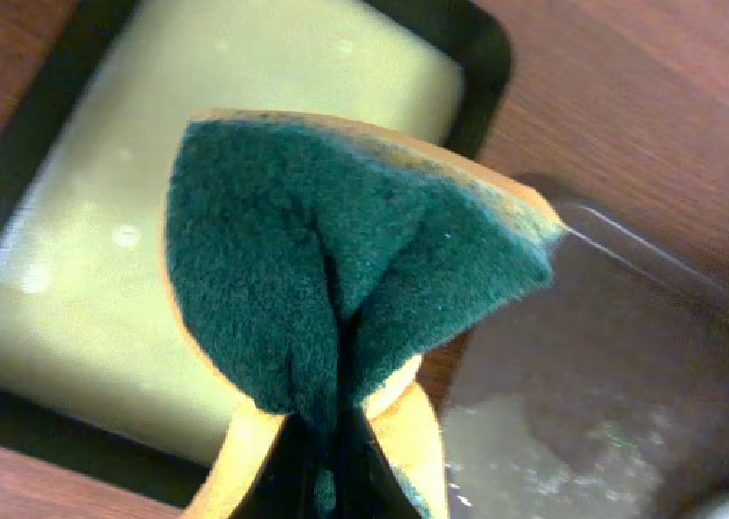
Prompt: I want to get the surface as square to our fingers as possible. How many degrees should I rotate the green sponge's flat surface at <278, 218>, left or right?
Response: Turn it right by 2°

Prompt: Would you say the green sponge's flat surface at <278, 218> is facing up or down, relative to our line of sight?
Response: Up

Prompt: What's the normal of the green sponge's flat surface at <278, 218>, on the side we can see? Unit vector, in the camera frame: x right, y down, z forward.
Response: (0.05, -0.14, -0.99)

